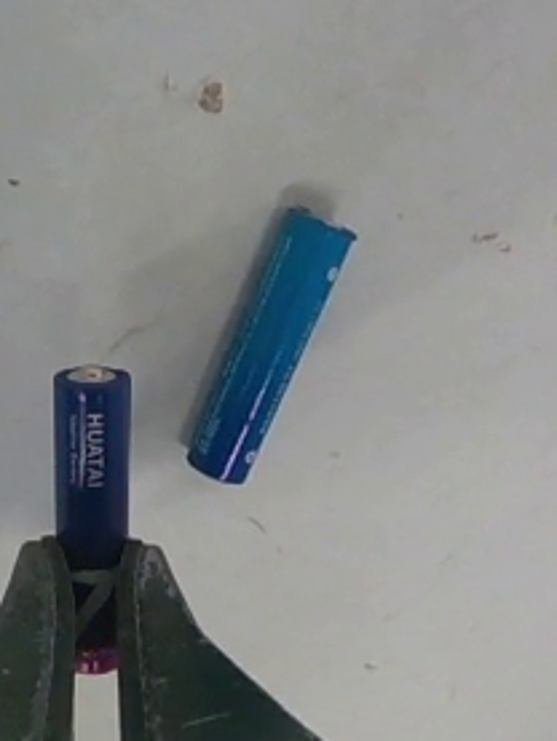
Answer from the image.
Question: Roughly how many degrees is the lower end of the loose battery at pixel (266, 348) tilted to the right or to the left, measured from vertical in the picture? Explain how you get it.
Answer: Ends: lower (211, 477); upper (323, 215)
Result: 23 degrees to the left

